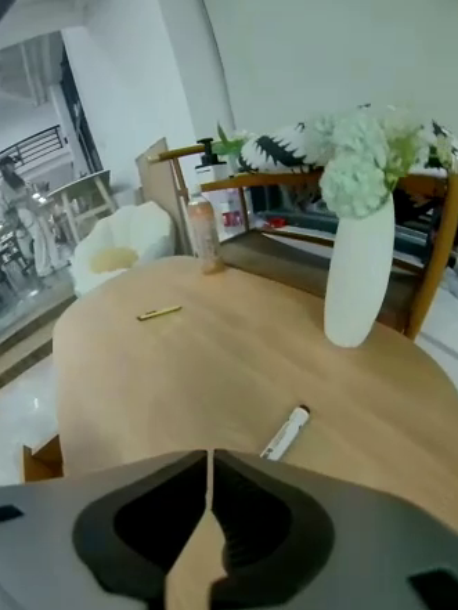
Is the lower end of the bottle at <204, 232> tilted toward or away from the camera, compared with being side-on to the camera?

away from the camera

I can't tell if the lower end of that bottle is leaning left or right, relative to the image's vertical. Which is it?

right

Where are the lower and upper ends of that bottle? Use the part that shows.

<212, 273> and <194, 190>

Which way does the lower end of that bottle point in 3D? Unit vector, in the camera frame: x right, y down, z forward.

[0.14, 0.85, 0.51]

